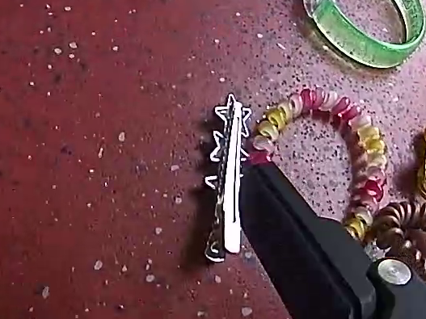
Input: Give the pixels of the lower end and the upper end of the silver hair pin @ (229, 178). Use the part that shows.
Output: (221, 262) and (232, 94)
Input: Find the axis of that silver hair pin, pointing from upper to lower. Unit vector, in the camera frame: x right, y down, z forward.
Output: x=-0.05, y=0.85, z=-0.52
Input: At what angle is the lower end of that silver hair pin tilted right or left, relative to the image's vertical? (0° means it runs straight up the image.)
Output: Left by 4°.
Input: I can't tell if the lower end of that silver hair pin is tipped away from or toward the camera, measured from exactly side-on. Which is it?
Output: Toward.
